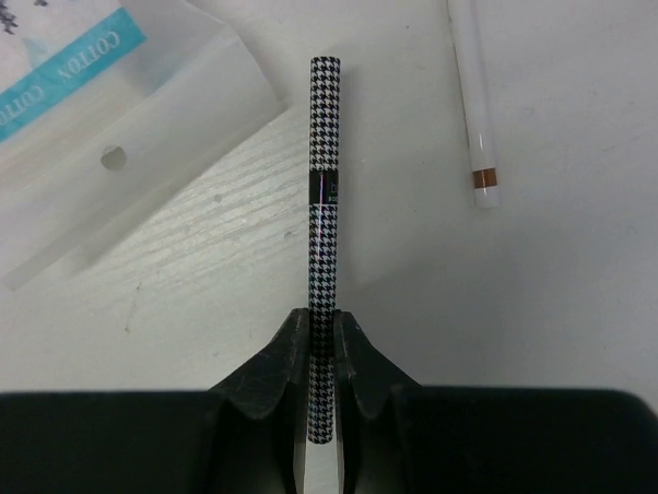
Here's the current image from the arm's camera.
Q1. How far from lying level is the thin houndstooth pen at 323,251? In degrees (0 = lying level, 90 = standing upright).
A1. 1 deg

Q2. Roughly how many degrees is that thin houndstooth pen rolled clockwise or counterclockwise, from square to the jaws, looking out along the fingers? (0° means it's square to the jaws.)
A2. CW by 2 deg

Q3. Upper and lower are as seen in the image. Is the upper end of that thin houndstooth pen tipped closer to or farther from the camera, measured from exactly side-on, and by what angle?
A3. closer by 6 deg

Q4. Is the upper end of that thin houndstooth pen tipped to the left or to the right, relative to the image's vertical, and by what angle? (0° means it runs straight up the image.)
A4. right by 1 deg

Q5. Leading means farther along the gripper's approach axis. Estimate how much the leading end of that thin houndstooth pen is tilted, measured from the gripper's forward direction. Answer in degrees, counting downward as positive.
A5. -47

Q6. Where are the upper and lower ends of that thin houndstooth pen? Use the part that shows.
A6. 326,57 and 320,443

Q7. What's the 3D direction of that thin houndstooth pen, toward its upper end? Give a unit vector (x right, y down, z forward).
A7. (0.02, -1.00, -0.07)

